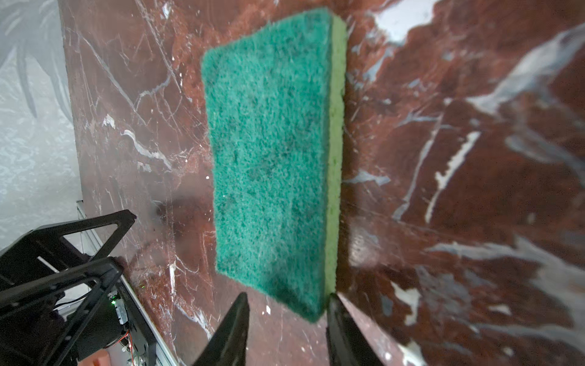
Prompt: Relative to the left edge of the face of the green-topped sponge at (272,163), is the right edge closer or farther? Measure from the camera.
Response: Closer

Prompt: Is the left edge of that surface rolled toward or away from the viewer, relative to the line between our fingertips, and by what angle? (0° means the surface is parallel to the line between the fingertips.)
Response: 35° away from the viewer

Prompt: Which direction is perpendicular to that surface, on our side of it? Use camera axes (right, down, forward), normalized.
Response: x=-0.54, y=0.15, z=-0.83

